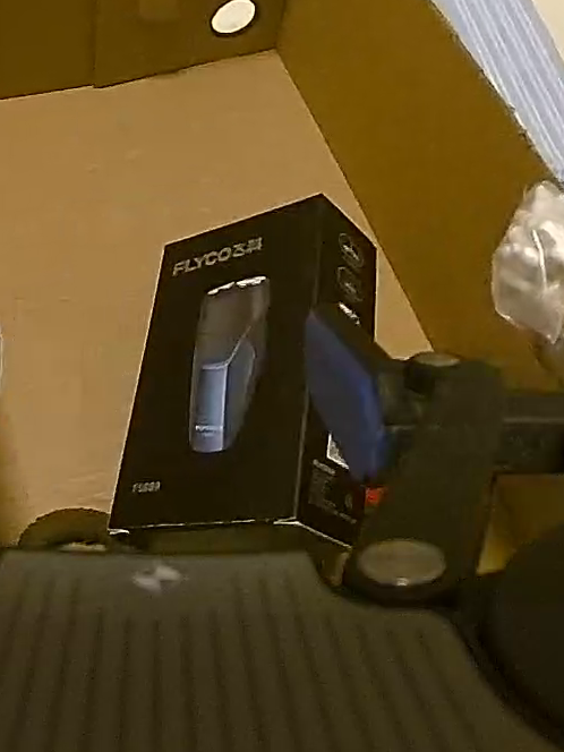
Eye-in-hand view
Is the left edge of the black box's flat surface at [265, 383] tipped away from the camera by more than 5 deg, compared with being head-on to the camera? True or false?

True

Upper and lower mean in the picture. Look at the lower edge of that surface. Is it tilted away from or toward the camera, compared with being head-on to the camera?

Toward

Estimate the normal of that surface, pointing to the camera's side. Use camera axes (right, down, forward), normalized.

(-0.30, -0.44, -0.85)

